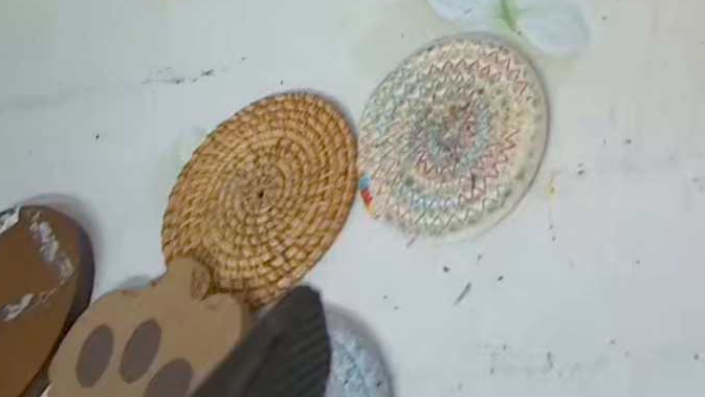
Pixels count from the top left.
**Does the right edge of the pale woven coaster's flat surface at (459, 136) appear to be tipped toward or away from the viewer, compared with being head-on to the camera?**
toward

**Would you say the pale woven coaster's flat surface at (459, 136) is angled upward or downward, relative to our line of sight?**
up

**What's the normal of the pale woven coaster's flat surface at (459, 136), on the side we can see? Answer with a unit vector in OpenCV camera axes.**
x=-0.43, y=-0.37, z=-0.83

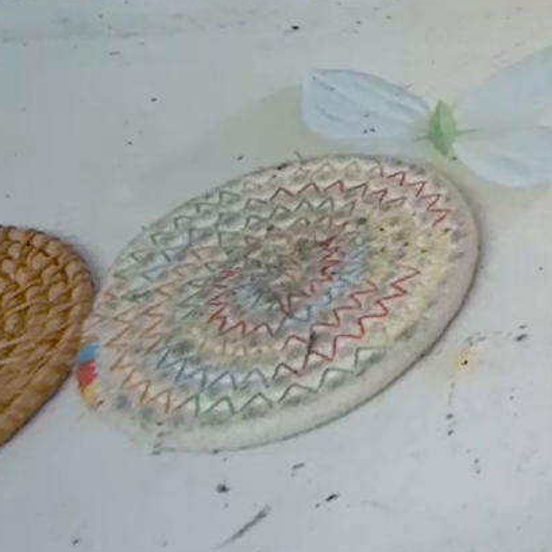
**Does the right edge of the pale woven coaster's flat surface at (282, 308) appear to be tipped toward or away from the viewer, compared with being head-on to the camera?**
toward

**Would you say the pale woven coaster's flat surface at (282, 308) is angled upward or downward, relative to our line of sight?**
up

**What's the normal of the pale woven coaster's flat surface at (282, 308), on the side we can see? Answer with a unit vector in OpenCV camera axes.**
x=-0.38, y=-0.69, z=-0.61

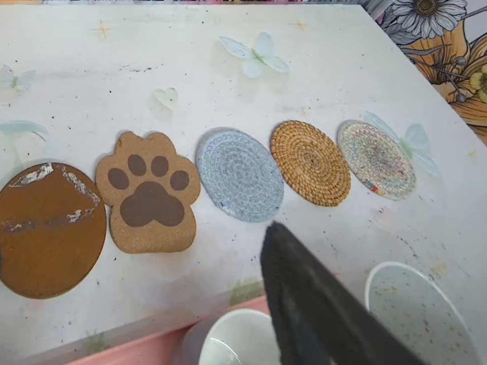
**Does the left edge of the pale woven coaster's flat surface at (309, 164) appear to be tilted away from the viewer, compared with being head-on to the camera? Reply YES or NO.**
NO

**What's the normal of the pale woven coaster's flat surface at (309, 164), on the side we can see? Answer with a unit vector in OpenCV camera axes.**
x=0.46, y=-0.41, z=-0.79

